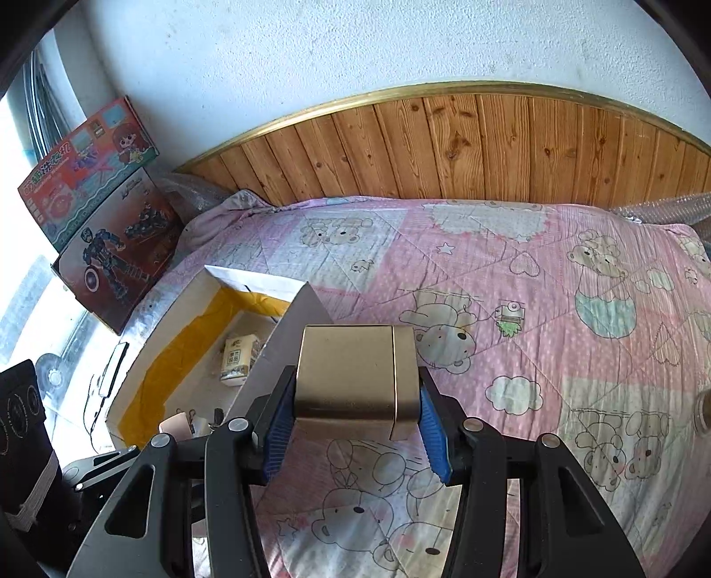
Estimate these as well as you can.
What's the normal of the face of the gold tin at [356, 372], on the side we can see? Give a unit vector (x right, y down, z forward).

x=-0.06, y=-0.68, z=-0.73

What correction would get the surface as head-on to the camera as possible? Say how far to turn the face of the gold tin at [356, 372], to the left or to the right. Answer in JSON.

{"turn": "right", "degrees": 4}

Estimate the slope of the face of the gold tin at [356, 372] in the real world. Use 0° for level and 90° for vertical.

14 degrees

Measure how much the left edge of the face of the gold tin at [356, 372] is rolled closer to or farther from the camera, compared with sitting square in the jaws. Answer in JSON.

{"direction": "farther", "degrees": 4}

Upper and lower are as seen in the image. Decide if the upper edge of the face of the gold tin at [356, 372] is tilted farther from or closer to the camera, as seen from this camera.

farther

